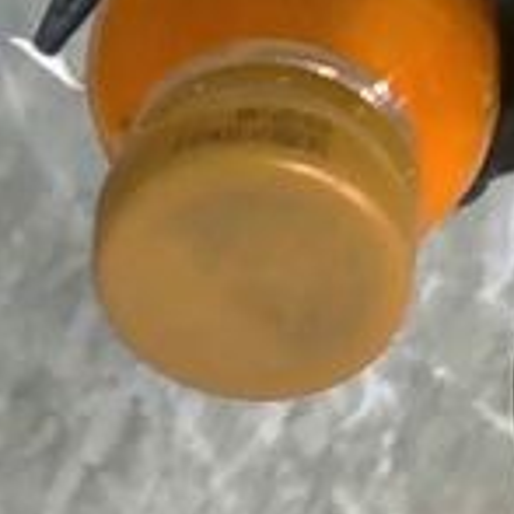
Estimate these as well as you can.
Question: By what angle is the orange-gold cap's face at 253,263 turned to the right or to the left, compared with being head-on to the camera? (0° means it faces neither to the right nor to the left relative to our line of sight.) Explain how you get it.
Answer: Normal (right, down, forward): [-0.10, 0.61, -0.79]
Result: 7 deg left

